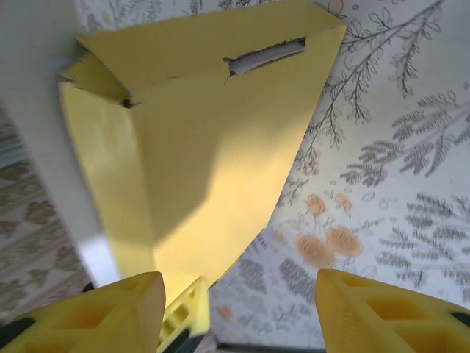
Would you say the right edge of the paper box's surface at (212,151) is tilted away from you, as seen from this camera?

Yes

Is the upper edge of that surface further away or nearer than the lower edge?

Nearer

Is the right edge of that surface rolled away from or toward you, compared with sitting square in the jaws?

Away

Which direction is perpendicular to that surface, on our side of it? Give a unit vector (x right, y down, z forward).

x=0.74, y=0.53, z=-0.42

